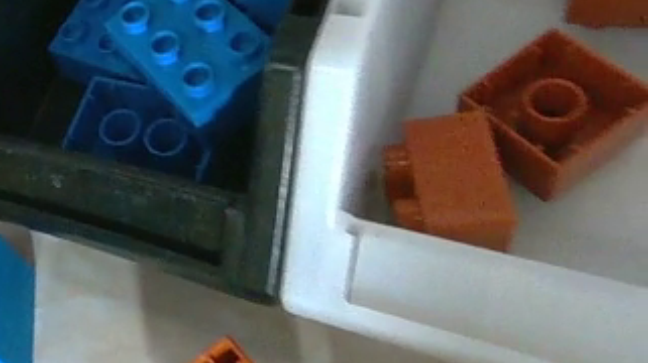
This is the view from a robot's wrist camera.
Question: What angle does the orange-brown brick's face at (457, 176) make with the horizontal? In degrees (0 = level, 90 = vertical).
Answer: 1 degree

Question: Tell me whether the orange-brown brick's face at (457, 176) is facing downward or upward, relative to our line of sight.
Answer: up

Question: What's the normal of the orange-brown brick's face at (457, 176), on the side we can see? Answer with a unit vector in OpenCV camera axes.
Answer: x=-0.08, y=-0.44, z=-0.89

